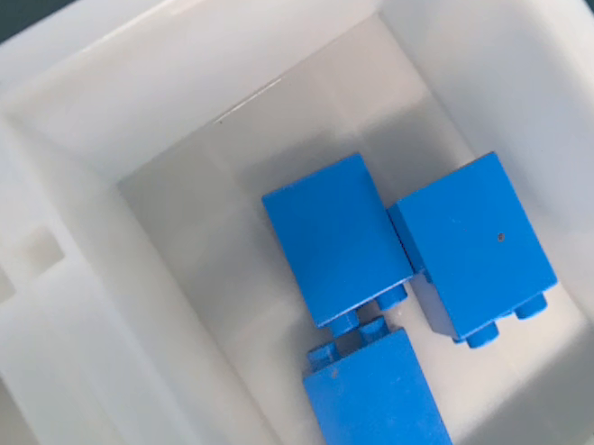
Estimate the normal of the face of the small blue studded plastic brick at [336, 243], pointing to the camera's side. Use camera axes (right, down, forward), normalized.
(-0.06, -0.09, -0.99)
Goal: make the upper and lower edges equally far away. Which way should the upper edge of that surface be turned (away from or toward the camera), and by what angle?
Turn it toward the camera by 4°.
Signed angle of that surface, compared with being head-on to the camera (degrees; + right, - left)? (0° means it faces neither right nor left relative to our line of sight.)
0
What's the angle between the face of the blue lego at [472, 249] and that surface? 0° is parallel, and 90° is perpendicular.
2°.
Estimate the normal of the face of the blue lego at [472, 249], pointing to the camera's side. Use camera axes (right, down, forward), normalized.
(-0.07, -0.13, -0.99)
